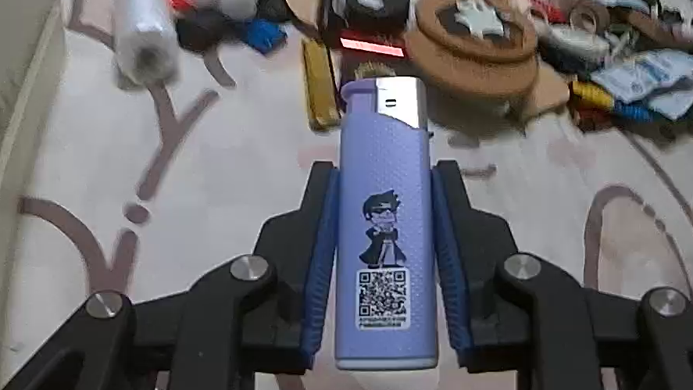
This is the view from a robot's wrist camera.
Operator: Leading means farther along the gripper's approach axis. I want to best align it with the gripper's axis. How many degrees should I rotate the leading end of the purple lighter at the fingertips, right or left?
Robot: Turn it left by 1 degree.
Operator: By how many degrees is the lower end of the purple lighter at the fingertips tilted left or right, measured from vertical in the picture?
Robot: 0 degrees.
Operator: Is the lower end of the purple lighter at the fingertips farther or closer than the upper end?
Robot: Closer.
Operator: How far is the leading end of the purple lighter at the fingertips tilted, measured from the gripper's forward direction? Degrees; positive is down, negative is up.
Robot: -35
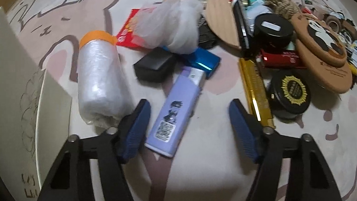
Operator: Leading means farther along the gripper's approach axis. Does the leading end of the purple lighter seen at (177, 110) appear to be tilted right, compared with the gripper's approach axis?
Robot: Yes.
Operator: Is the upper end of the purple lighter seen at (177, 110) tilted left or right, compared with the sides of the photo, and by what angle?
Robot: Right by 23 degrees.
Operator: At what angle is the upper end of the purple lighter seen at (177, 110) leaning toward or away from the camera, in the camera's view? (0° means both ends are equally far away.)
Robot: Away by 18 degrees.
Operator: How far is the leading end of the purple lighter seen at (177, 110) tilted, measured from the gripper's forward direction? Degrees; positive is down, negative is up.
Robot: -37
